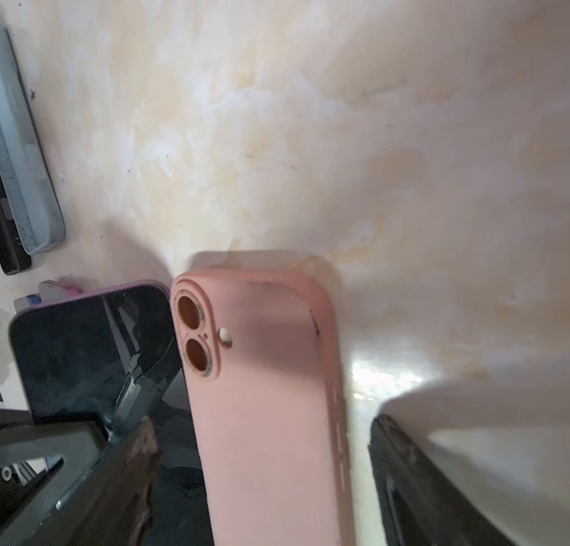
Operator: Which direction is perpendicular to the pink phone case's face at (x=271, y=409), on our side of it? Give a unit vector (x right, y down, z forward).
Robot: x=-0.52, y=0.25, z=-0.82
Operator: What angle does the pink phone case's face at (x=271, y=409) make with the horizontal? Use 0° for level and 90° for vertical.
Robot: 3 degrees
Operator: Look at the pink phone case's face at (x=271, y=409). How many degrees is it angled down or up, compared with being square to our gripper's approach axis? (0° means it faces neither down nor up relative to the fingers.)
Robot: 11 degrees up
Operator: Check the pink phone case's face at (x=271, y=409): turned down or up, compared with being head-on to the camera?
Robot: down
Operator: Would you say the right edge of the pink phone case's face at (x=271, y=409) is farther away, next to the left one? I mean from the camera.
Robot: no
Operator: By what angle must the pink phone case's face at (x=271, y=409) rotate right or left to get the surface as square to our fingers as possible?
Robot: turn it 36 degrees right
